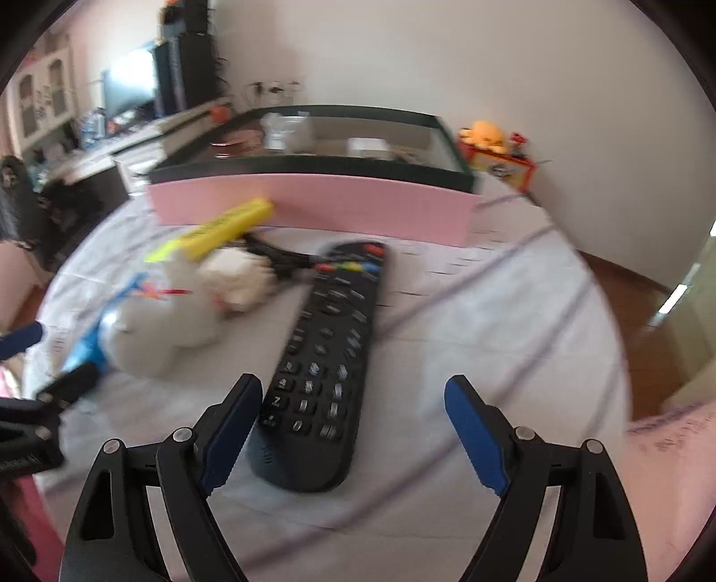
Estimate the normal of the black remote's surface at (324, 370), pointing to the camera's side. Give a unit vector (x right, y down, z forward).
[0.01, -0.69, -0.72]
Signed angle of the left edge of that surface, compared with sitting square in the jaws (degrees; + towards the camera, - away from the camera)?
0
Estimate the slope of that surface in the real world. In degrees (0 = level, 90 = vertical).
1 deg
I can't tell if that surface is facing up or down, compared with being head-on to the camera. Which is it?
up
